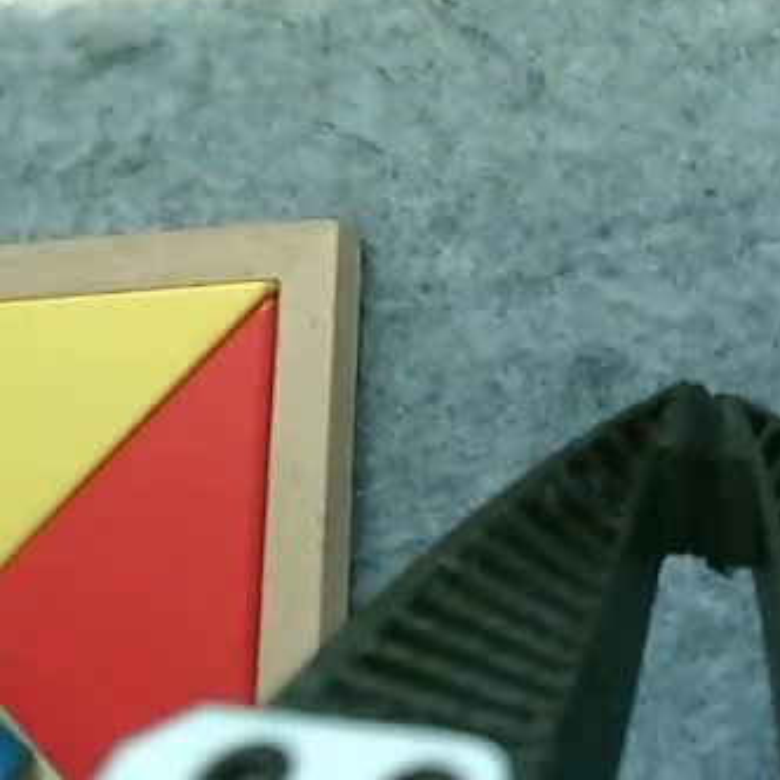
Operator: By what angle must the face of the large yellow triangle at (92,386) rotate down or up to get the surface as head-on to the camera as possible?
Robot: Turn it down by 9°.
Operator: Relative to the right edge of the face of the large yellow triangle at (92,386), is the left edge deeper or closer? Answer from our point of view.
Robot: Deeper.
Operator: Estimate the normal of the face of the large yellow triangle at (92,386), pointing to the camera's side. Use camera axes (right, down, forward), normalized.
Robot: (-0.40, -0.11, -0.91)
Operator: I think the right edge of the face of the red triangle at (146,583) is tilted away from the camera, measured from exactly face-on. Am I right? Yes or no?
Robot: No.
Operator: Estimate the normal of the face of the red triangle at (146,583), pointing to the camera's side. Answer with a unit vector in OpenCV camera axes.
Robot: (-0.38, -0.09, -0.92)
